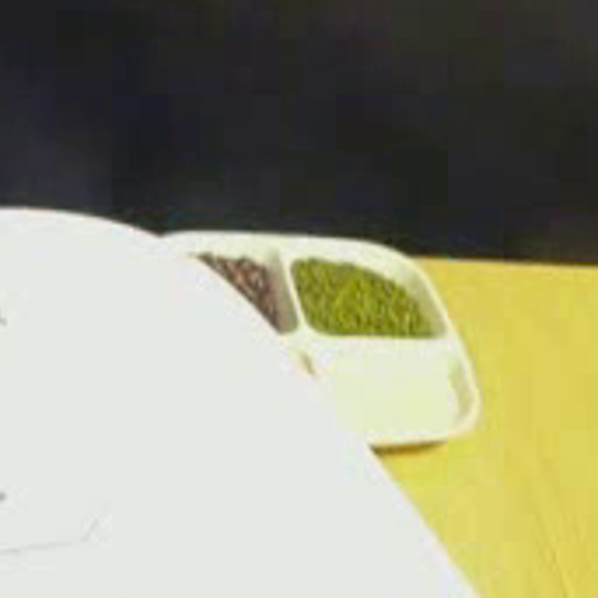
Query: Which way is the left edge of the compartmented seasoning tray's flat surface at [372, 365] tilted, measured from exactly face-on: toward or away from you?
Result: Toward
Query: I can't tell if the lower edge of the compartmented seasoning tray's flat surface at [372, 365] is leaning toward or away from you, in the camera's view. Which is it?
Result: Toward
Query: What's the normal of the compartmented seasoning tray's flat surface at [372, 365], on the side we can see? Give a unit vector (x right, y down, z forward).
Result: x=0.25, y=-0.76, z=-0.60
